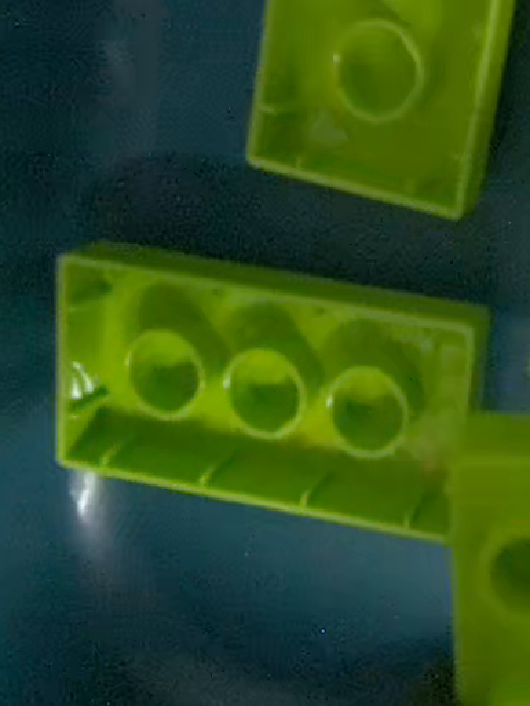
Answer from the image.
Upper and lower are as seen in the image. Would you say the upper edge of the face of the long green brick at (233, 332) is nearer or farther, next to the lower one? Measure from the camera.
nearer
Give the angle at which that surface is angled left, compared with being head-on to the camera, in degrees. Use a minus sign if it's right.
28
